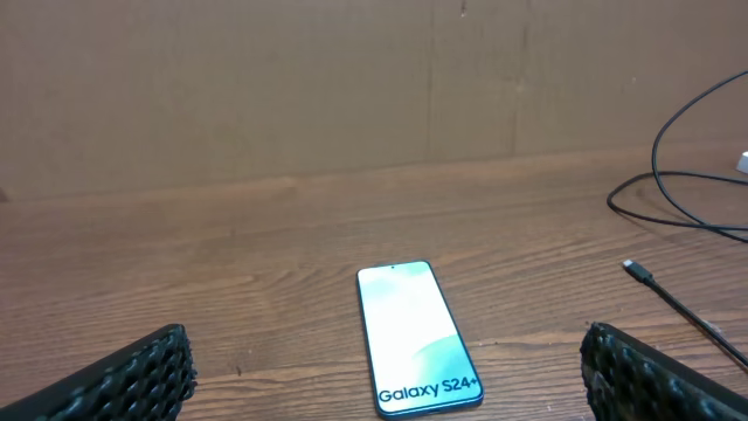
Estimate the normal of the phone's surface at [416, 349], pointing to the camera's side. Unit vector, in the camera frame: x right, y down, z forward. x=-0.06, y=-0.87, z=-0.49
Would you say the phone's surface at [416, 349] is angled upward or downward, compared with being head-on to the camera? Up
